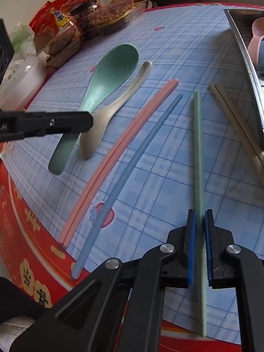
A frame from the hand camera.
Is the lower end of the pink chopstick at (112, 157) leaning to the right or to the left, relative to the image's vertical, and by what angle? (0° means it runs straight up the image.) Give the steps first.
Ends: lower (62, 245); upper (177, 79)
Result: 35 degrees left
